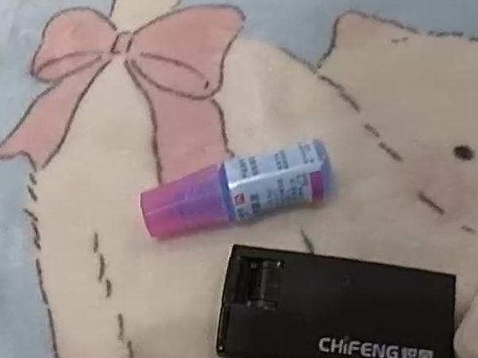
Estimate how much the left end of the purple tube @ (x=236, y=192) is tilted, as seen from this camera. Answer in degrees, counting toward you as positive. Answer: -4
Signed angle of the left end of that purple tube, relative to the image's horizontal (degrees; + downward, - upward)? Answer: 16
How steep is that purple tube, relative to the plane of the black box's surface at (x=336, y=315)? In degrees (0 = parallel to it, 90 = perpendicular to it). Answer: 7°
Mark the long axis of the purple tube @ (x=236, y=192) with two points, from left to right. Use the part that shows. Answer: (x=143, y=220) and (x=331, y=168)
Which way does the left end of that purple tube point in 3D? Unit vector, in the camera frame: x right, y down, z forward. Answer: (-0.97, 0.25, 0.06)
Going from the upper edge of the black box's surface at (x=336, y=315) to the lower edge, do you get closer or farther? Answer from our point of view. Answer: closer
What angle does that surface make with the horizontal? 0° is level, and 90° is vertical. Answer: 3°
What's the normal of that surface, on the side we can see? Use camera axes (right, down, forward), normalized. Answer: (-0.06, -0.51, -0.86)
